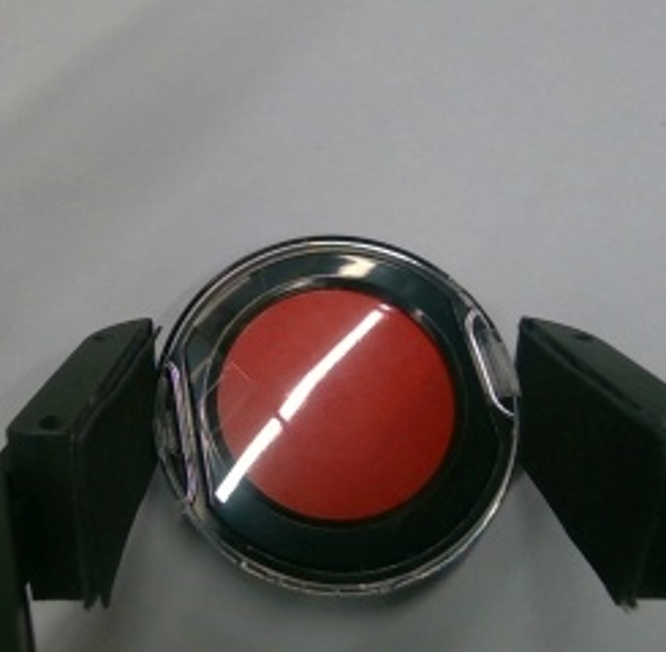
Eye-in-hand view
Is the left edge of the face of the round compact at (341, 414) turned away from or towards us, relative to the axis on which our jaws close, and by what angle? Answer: 2 degrees towards
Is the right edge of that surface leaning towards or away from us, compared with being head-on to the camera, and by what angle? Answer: 8 degrees away
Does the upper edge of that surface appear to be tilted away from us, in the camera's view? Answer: Yes
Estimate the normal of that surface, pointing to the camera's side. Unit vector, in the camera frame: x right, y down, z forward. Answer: x=0.12, y=-0.32, z=-0.94
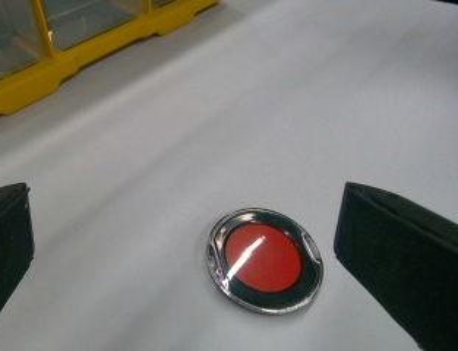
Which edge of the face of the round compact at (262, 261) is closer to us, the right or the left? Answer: Left
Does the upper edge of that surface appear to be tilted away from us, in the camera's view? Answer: Yes
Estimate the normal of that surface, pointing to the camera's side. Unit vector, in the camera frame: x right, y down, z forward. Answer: x=0.18, y=-0.64, z=-0.75
